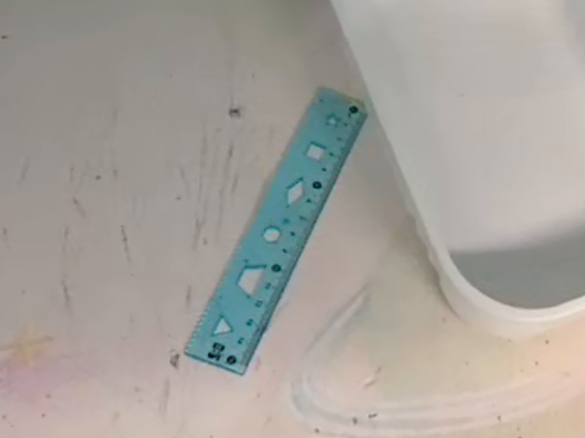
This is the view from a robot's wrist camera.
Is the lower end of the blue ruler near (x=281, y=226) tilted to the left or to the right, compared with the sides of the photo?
to the left
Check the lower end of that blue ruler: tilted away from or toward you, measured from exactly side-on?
toward me
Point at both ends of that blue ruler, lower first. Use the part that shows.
(x=212, y=366) and (x=345, y=94)
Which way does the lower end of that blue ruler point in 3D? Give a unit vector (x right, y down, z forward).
(-0.40, 0.84, -0.36)
